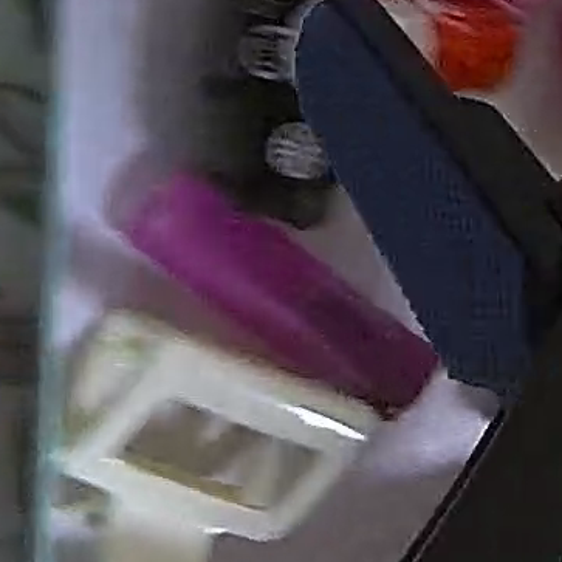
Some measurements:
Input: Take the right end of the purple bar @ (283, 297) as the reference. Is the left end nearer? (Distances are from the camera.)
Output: Yes.
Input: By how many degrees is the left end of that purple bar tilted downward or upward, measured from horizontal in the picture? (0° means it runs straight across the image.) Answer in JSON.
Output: {"direction": "up", "degrees": 36}
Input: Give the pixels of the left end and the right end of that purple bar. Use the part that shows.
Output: (147, 195) and (420, 392)
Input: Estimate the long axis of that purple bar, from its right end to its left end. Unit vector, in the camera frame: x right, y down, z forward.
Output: x=-0.70, y=-0.55, z=-0.45
